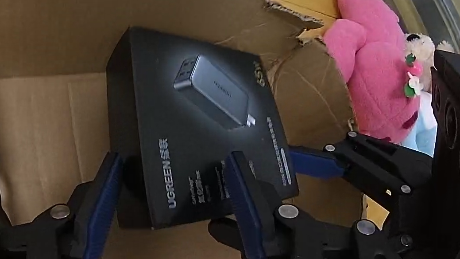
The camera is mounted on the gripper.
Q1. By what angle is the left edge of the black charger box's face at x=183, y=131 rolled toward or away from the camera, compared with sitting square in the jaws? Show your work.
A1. Normal (right, down, forward): (0.61, -0.29, -0.73)
Line between the fingertips: (0.98, -0.01, 0.21)
Result: 27 deg toward

